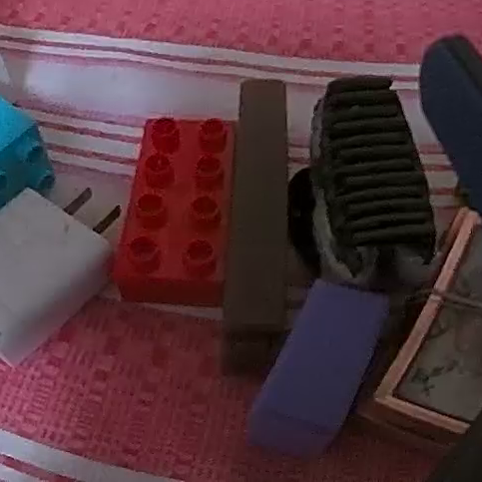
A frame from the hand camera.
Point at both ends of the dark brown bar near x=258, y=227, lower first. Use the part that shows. x=248, y=373 and x=263, y=79
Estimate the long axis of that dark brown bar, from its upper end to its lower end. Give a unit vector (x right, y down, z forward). (-0.05, 0.86, -0.50)
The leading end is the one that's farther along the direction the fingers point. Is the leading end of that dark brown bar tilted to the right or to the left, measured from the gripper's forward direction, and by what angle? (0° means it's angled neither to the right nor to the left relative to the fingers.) Right by 9 deg
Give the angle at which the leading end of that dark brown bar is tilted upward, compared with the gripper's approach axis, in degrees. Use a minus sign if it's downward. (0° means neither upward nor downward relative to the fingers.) 10
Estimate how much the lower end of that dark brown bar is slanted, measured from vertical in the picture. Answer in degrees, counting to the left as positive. 3
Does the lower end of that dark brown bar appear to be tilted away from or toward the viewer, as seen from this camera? Toward
